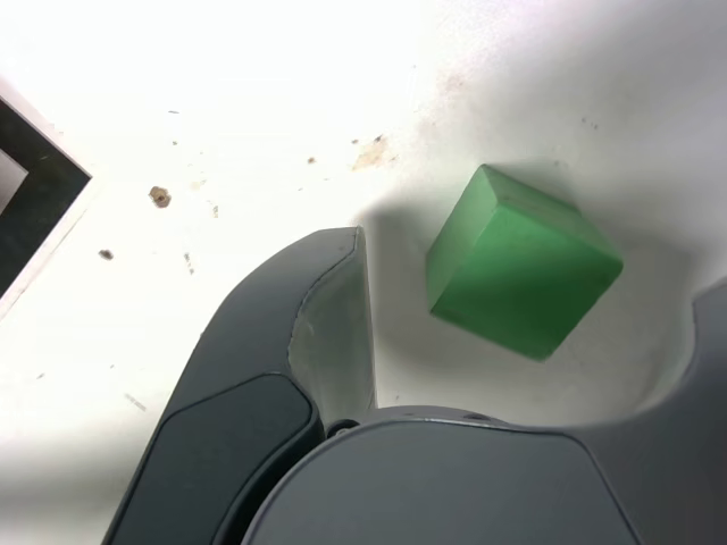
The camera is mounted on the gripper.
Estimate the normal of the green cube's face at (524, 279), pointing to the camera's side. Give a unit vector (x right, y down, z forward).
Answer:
[-0.09, 0.44, -0.89]
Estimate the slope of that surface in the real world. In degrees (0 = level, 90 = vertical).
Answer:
2°.
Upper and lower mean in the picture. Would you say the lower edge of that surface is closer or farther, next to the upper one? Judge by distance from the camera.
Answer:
Farther.
